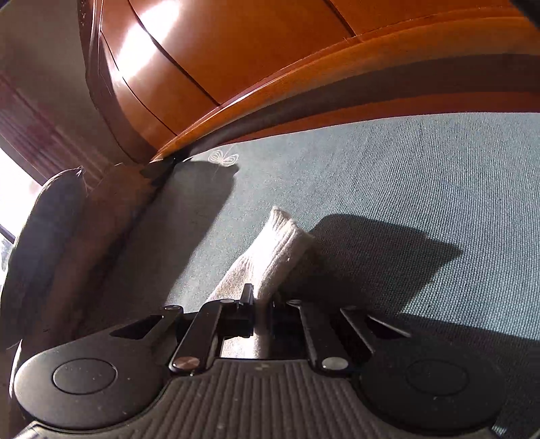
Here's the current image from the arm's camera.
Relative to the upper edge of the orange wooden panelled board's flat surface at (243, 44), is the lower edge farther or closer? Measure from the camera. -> Farther.
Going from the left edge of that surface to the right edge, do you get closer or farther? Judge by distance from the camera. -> Closer.
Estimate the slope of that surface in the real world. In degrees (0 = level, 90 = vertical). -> 82°.
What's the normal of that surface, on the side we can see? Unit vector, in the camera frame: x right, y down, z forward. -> x=-0.58, y=0.75, z=-0.32
